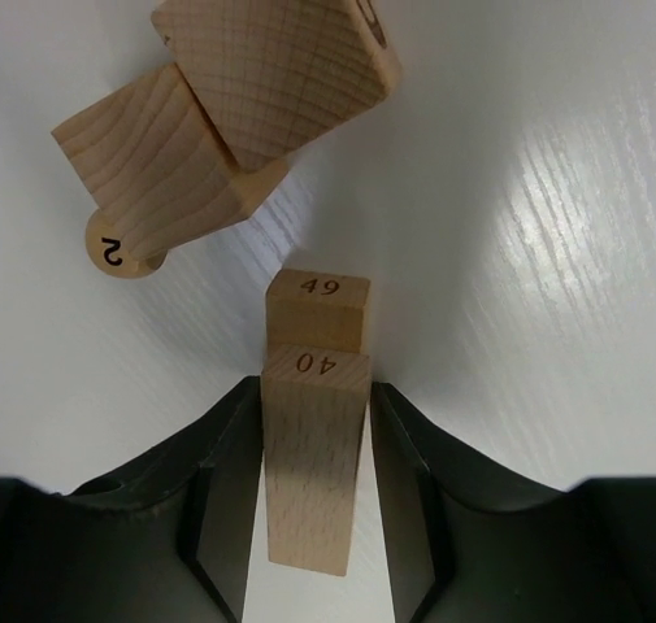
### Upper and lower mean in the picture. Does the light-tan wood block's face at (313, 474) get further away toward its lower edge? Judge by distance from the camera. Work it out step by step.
Normal (right, down, forward): x=-0.15, y=0.44, z=-0.89
Result: Yes

